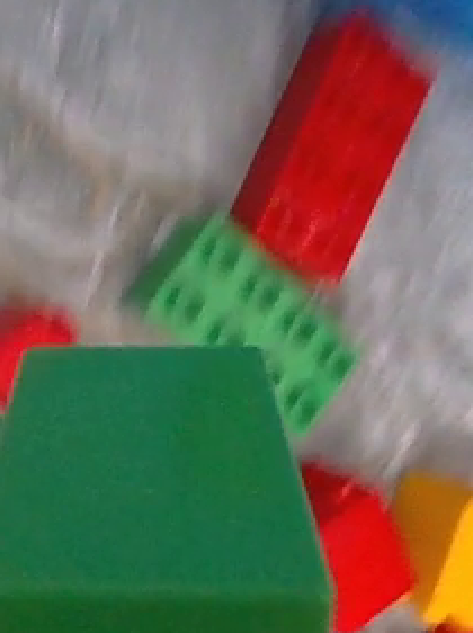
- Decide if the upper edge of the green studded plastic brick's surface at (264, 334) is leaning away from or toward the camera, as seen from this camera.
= toward
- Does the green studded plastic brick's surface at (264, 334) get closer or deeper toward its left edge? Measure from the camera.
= closer
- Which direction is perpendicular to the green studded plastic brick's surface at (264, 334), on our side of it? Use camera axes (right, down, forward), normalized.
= [0.48, 0.11, -0.87]
